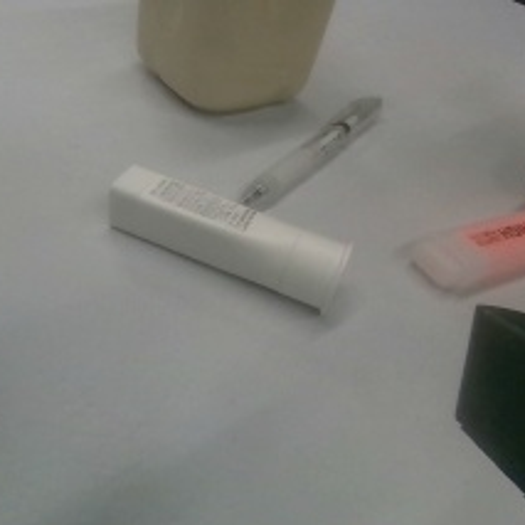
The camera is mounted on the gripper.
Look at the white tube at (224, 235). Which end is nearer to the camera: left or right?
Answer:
right
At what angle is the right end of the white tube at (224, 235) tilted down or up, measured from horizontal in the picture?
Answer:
21 degrees down
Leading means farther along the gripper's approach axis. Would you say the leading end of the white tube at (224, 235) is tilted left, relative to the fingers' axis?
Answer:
yes
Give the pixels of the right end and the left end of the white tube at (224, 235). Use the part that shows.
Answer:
(340, 281) and (111, 191)
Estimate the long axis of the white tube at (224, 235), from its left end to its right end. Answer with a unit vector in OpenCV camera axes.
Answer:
x=0.92, y=0.37, z=-0.12
